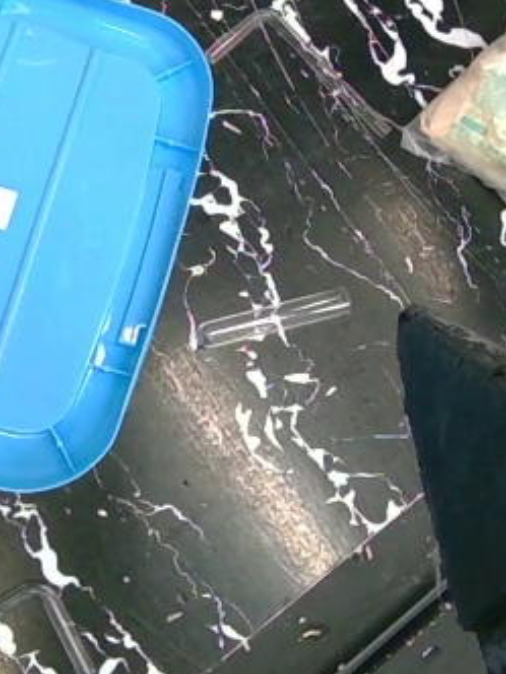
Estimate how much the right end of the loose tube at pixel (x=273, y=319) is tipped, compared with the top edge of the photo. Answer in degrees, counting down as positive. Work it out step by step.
Ends: right (x=349, y=299); left (x=197, y=338)
Result: -15
